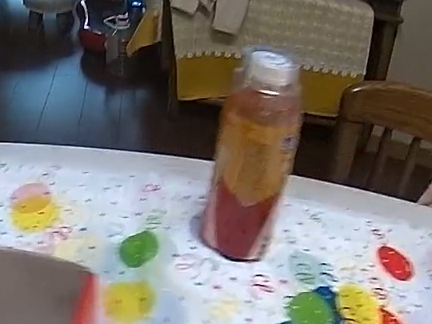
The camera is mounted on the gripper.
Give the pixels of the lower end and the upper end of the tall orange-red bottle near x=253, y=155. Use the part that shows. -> x=228, y=259 and x=273, y=50
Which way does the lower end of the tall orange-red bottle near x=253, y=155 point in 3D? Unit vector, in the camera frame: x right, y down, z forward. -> [-0.20, 0.89, 0.41]
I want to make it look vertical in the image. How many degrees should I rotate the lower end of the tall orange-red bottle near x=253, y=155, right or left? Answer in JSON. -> {"turn": "right", "degrees": 12}
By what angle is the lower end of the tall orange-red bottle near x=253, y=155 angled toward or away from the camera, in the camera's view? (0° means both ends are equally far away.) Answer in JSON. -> {"direction": "away", "degrees": 23}
